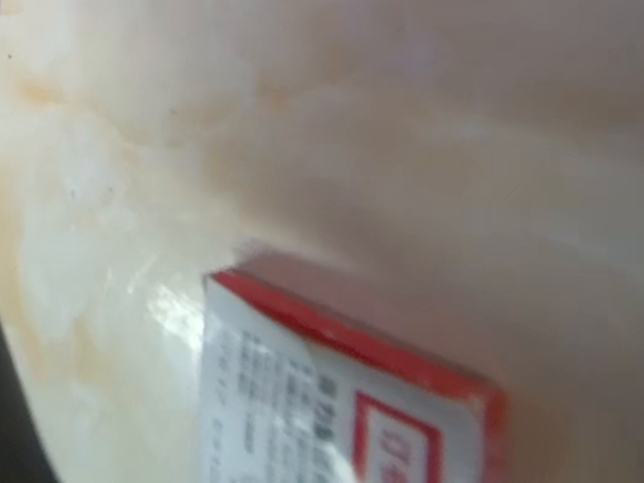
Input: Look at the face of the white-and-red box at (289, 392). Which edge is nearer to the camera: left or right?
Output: right
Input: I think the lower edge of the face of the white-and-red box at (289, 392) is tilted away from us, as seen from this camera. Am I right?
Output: yes
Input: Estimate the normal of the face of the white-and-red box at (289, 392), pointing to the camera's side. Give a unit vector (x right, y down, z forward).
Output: x=-0.45, y=0.10, z=-0.89
